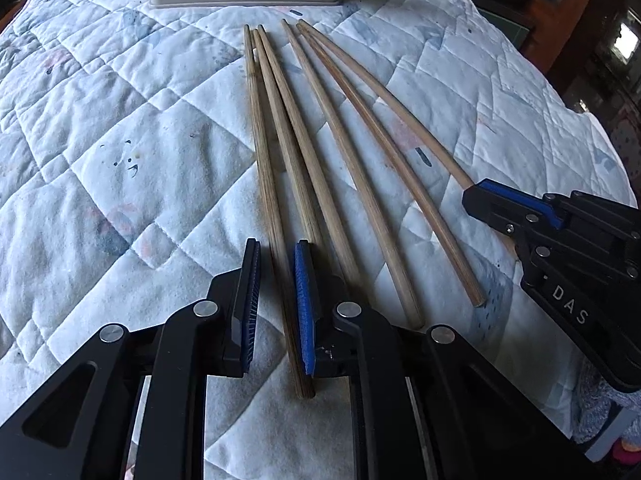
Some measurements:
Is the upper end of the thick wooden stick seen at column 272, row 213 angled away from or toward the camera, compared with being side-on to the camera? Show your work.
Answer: Ends: upper column 244, row 25; lower column 304, row 399
Axis, lower to upper (right, down, forward): (-0.21, -0.92, 0.33)
Result: away
